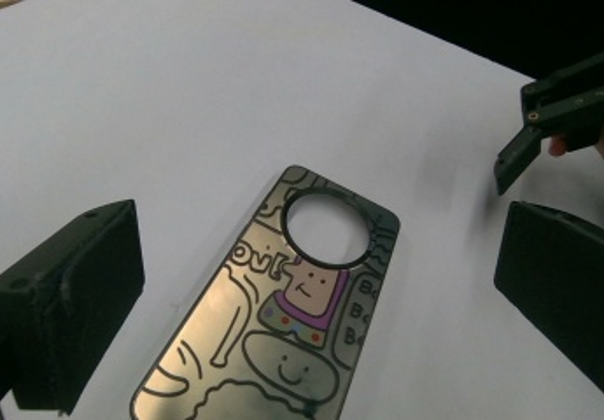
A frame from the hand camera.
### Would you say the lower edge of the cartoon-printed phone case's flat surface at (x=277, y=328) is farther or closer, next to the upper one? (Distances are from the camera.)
Closer.

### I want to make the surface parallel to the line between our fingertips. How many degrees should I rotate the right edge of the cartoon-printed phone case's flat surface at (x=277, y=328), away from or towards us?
Turn it 12° towards us.

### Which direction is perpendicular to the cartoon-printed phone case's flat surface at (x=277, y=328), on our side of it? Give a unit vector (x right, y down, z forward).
[0.25, -0.59, -0.77]

